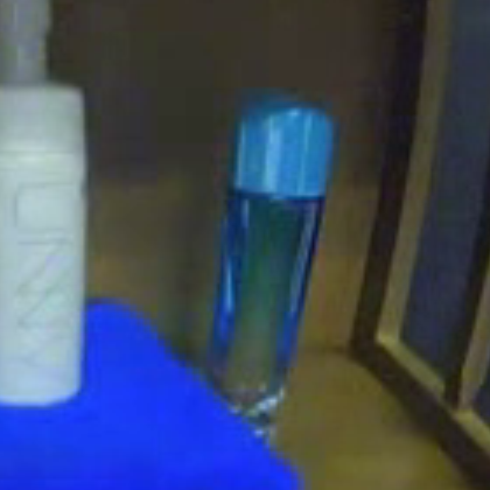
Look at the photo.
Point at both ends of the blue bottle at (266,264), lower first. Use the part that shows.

(230,432) and (291,96)

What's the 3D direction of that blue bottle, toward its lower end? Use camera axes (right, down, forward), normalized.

[-0.14, 0.91, 0.40]

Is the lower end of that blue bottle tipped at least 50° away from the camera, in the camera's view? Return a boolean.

False

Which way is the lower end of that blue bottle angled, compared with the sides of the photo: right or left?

Left

